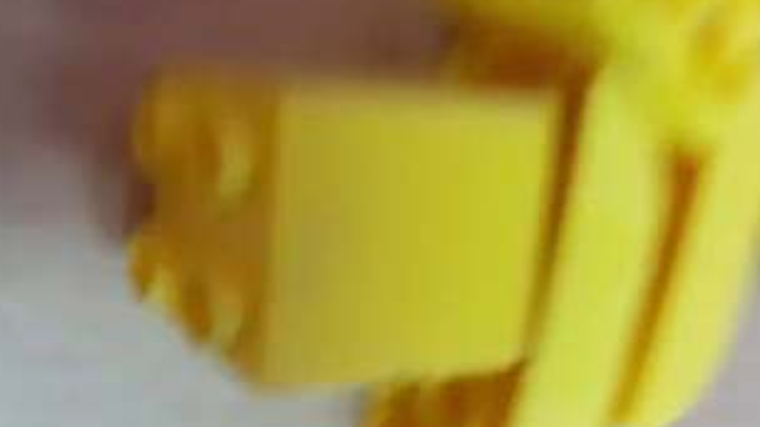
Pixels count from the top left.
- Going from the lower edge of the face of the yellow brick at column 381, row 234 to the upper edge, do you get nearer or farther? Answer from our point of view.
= Nearer
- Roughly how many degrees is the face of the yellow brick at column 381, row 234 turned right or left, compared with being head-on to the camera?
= 35 degrees right
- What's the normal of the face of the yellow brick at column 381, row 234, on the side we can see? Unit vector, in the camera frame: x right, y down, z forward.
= (0.55, 0.21, -0.81)
